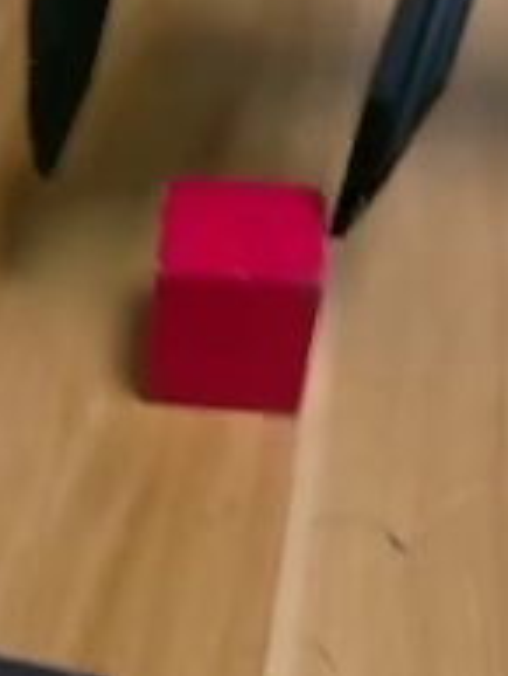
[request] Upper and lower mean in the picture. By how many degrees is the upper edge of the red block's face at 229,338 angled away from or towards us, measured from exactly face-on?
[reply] Towards us by 35°.
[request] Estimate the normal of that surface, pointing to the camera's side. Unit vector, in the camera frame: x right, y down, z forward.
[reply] (-0.05, 0.58, -0.82)
